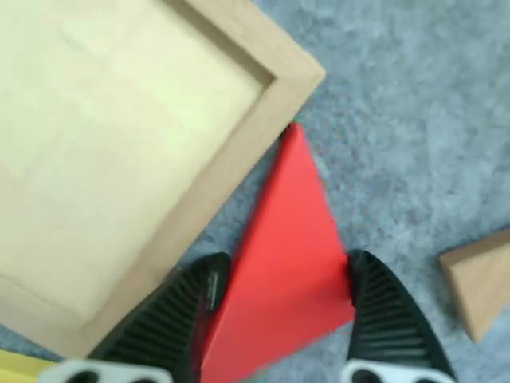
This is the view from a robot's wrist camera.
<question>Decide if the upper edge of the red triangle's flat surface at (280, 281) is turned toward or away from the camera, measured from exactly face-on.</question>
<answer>Toward</answer>
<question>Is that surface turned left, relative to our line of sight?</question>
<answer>No</answer>
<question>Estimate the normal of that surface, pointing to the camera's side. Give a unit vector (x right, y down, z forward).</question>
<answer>(0.13, 0.31, -0.94)</answer>
